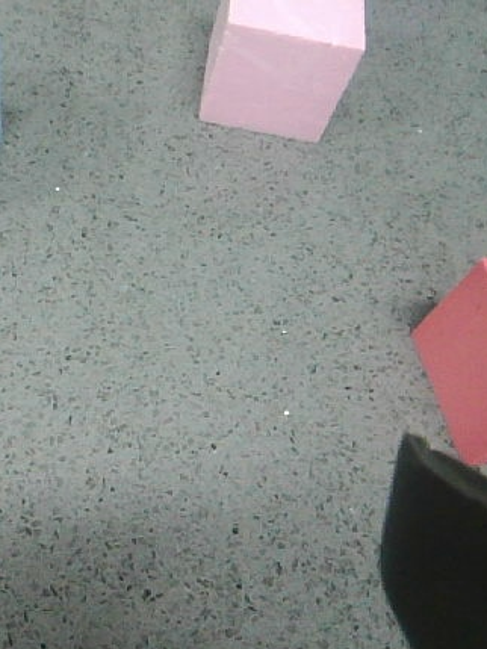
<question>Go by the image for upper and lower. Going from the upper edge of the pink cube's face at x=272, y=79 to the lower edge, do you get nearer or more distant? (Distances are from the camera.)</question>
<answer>more distant</answer>
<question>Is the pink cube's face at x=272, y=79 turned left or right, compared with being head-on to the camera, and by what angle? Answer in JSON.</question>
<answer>{"direction": "left", "degrees": 4}</answer>
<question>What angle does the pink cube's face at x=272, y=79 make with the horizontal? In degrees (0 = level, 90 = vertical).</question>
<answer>89°</answer>
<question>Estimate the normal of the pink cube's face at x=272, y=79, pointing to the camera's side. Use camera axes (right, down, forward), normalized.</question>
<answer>x=-0.09, y=0.85, z=-0.51</answer>
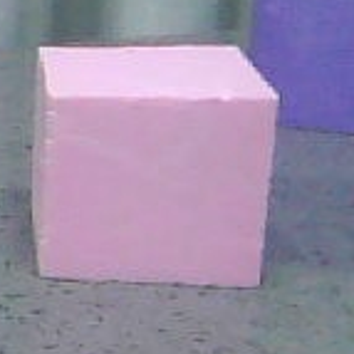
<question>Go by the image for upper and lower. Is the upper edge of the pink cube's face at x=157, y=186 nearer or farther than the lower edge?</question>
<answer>nearer</answer>
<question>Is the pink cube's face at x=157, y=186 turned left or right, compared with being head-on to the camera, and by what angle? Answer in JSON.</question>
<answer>{"direction": "right", "degrees": 6}</answer>
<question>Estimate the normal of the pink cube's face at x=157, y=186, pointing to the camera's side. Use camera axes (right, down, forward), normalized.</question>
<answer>x=0.12, y=0.33, z=-0.93</answer>
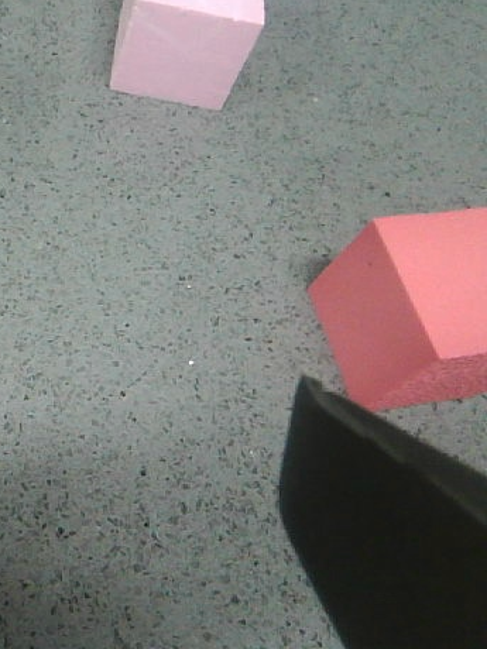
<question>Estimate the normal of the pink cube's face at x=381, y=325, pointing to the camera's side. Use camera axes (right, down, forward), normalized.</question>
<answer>x=-0.88, y=0.11, z=-0.46</answer>
